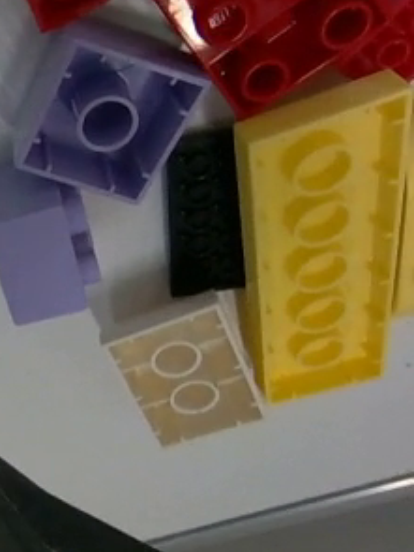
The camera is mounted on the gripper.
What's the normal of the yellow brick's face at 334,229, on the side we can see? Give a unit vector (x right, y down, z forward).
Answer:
x=0.29, y=0.65, z=-0.71
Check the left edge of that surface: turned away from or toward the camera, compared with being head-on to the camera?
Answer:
toward
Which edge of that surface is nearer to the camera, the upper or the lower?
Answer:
upper
